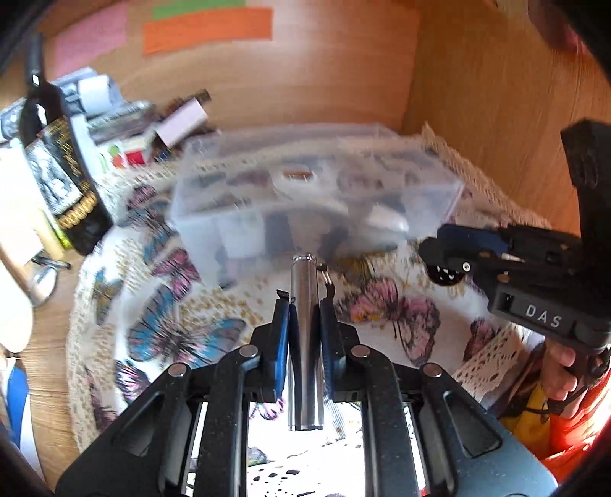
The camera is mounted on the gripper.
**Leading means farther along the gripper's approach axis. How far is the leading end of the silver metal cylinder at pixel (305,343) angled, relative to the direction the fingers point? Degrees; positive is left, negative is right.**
0

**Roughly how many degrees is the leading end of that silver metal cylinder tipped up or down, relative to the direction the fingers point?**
Up by 22 deg

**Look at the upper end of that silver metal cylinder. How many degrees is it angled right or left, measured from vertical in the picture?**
0 deg

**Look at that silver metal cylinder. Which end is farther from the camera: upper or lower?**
Upper

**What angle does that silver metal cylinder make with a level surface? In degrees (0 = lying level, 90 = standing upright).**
9 deg

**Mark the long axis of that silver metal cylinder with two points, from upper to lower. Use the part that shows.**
(304,254) and (305,430)

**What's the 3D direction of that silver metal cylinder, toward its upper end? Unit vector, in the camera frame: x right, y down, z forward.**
[-0.01, -0.61, 0.79]

